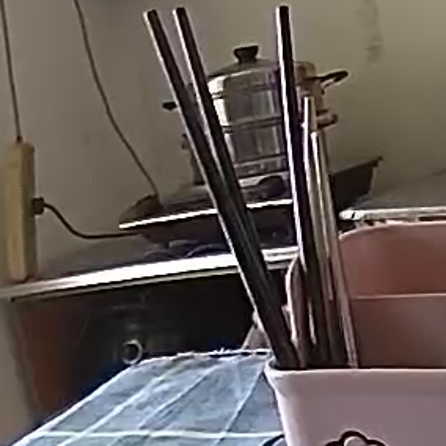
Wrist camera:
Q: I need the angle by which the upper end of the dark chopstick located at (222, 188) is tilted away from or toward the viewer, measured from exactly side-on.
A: 2 degrees toward.
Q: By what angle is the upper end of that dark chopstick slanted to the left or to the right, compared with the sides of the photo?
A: 21 degrees left.
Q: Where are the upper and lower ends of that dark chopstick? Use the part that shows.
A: (156, 6) and (292, 370)
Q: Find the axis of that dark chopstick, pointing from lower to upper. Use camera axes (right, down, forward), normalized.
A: (-0.37, -0.93, -0.06)
